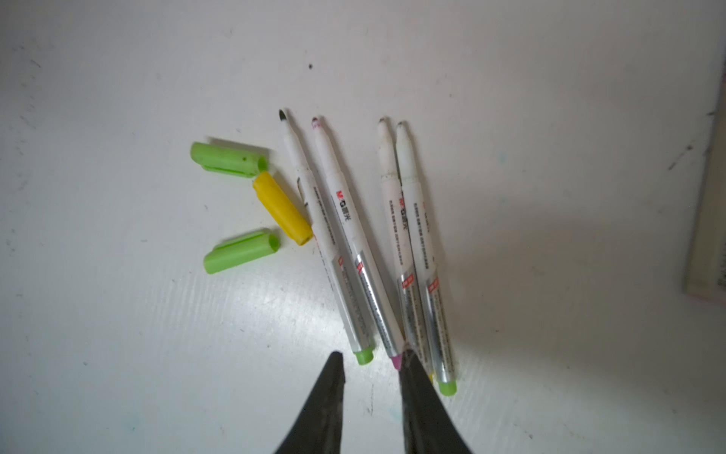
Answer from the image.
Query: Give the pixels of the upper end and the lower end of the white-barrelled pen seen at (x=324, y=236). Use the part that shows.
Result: (x=281, y=109) and (x=368, y=362)
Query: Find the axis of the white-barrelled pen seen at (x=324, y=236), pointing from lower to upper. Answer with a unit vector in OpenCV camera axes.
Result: (-0.35, -0.93, 0.05)
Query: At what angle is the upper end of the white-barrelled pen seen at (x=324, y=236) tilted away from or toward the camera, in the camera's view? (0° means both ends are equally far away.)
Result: 5 deg away
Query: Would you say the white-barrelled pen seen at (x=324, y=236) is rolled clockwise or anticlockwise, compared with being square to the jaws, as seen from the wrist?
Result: anticlockwise
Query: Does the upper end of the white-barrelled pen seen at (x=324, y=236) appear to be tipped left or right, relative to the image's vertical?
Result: left
